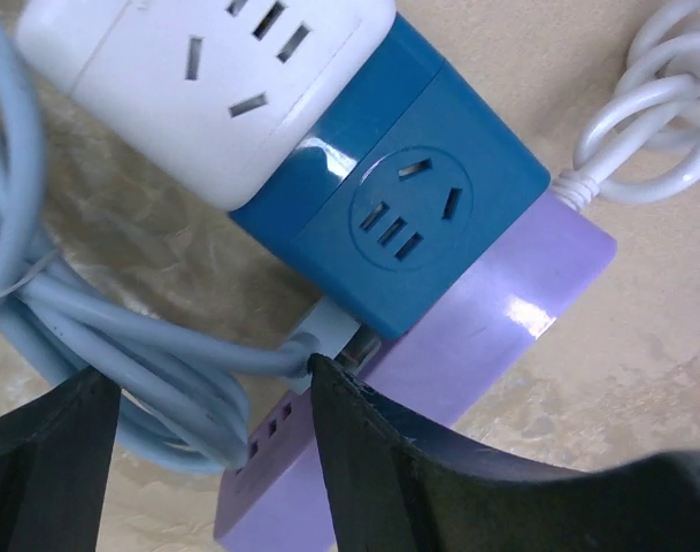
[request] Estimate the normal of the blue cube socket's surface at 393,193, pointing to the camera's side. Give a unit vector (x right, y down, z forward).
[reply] (0.37, 0.35, -0.86)
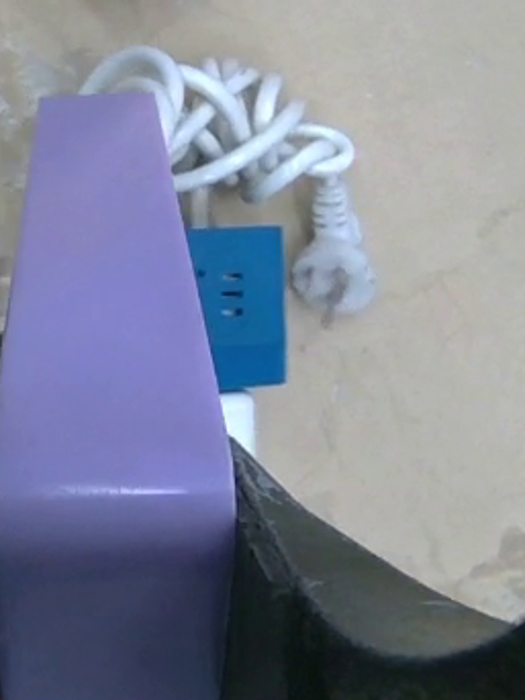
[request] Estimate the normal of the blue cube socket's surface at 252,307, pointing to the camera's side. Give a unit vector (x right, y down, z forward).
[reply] (0.45, 0.12, -0.88)
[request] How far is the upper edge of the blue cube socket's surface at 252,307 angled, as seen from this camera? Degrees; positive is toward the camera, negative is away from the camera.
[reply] 5
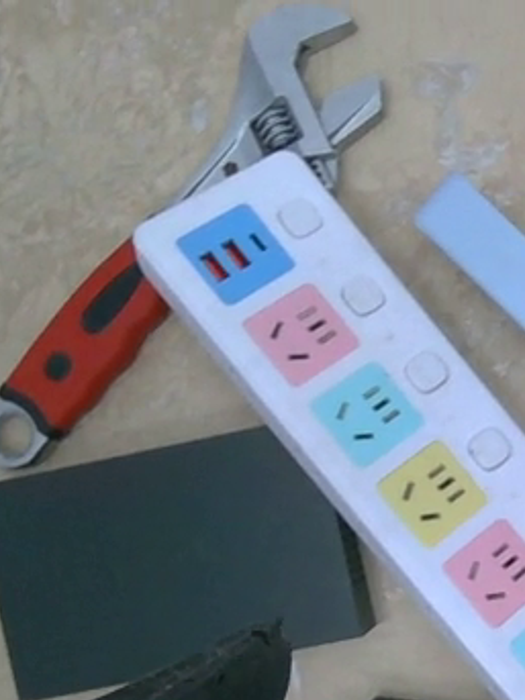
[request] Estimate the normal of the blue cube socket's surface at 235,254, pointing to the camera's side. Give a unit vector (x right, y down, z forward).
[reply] (0.00, -0.35, -0.94)
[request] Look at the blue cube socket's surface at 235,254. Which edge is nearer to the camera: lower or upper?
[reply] the lower edge
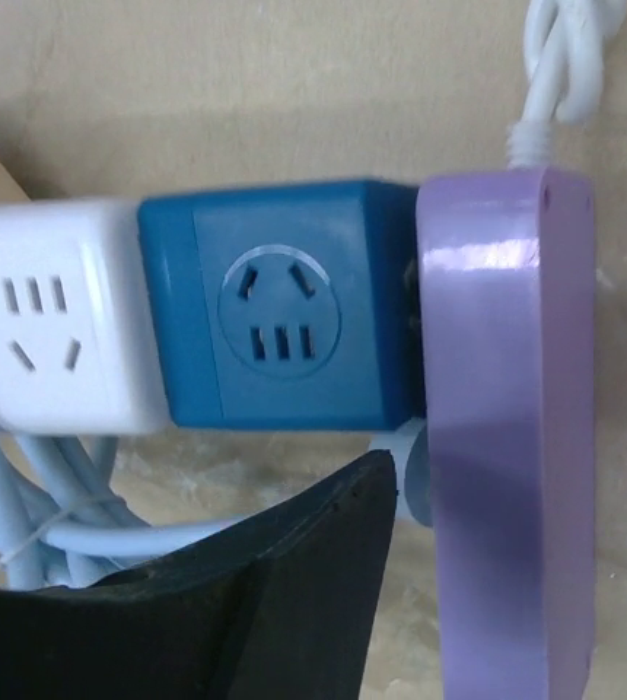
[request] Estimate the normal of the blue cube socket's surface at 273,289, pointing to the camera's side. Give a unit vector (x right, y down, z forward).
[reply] (-0.45, 0.19, -0.87)
